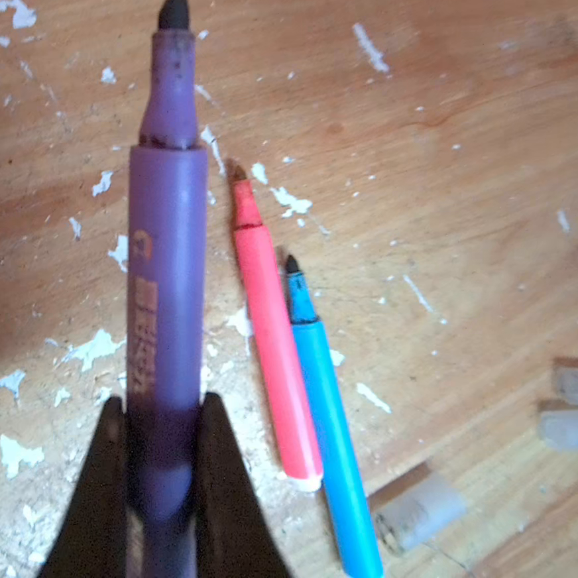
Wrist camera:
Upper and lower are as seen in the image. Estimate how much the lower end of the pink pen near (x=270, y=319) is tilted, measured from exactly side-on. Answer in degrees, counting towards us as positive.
-12
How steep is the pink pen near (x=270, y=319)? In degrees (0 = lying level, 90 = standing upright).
1 deg
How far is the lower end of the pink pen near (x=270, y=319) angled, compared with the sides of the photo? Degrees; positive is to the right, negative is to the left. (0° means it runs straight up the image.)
13
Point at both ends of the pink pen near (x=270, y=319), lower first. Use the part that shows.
(x=308, y=492) and (x=239, y=179)
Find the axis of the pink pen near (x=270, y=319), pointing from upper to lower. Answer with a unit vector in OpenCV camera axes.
[0.20, 0.97, 0.15]
